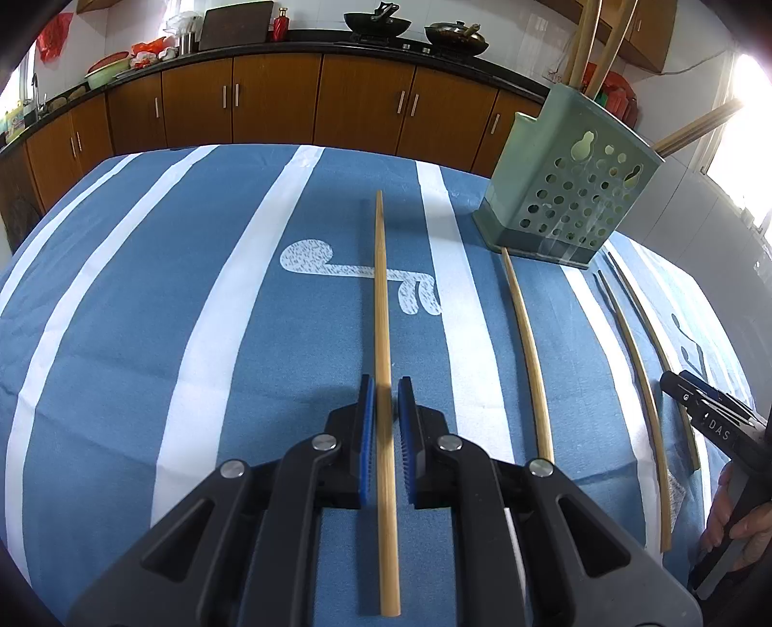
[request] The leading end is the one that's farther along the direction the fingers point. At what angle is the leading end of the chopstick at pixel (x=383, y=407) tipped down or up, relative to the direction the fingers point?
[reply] up by 37°
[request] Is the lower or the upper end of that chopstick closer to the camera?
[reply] the lower end
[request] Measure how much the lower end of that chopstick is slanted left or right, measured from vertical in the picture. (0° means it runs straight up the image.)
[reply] right by 2°
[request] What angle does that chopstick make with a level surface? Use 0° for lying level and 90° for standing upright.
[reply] 1°
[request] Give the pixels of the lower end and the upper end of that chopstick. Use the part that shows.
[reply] (x=390, y=617) and (x=378, y=190)
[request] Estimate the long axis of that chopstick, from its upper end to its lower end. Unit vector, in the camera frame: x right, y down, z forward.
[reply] [0.03, 0.79, -0.61]
